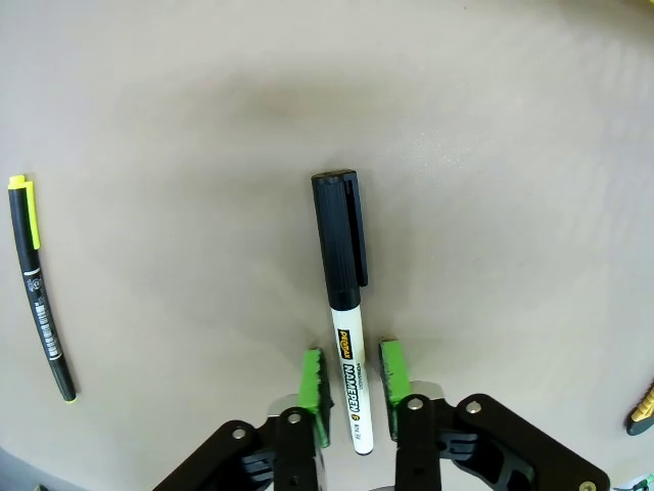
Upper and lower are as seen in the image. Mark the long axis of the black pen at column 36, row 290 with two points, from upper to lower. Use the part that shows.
column 19, row 175 and column 71, row 402
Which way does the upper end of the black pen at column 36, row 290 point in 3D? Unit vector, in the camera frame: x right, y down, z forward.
[0.08, -0.94, -0.33]
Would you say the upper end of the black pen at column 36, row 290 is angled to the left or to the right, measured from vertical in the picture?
left
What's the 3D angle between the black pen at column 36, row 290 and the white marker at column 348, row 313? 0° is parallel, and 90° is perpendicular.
11 degrees
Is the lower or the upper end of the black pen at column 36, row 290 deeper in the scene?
lower
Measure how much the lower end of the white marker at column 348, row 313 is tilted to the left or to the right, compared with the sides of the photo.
6 degrees right
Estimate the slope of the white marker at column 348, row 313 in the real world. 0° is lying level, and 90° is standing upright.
0 degrees
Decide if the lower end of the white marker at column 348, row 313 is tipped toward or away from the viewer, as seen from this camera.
away
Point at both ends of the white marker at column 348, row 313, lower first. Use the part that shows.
column 361, row 455 and column 333, row 171
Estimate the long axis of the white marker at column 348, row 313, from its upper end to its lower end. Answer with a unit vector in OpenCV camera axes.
[0.11, 0.94, 0.32]
